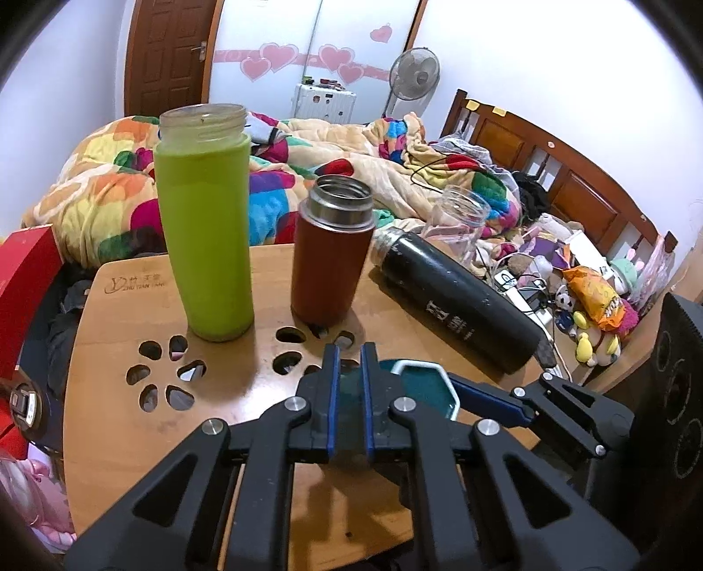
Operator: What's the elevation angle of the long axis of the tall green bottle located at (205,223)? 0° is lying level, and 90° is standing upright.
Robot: 89°
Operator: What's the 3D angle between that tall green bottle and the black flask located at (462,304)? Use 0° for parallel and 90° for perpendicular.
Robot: 87°
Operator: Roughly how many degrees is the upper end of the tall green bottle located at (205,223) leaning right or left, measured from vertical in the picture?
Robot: left by 7°
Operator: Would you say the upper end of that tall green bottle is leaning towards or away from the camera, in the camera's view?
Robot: towards the camera
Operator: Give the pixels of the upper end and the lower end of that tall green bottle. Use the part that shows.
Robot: (200,104) and (229,341)
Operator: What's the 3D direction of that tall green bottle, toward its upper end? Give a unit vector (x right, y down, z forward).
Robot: x=0.19, y=-0.72, z=-0.67
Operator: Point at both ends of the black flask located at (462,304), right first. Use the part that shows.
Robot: (532,362) and (389,248)
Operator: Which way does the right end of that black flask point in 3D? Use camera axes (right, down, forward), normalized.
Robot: x=0.71, y=0.60, z=-0.37
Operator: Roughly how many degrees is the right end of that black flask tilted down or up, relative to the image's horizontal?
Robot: down by 38°
